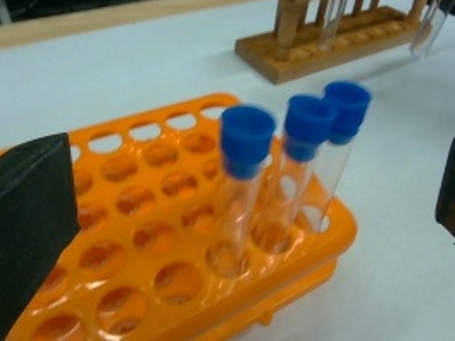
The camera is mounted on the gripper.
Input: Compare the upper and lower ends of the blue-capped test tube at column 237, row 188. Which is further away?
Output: lower
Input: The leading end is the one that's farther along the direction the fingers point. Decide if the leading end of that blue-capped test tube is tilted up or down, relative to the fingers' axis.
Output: down
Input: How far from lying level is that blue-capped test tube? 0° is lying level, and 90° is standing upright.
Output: 88 deg
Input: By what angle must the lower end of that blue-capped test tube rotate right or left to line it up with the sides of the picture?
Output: turn it right by 8 deg
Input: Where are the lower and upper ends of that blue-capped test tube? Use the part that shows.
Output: column 225, row 276 and column 248, row 105
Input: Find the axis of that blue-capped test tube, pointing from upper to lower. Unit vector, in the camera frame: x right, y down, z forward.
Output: x=-0.07, y=0.66, z=0.75
